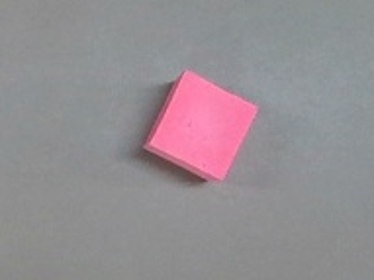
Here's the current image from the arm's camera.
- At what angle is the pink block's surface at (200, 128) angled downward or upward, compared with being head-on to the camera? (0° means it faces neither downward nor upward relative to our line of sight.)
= upward by 3°
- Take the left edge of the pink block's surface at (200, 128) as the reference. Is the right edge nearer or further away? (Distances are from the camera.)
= further away
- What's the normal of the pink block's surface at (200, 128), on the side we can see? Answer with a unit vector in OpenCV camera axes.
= [0.12, -0.03, -0.99]
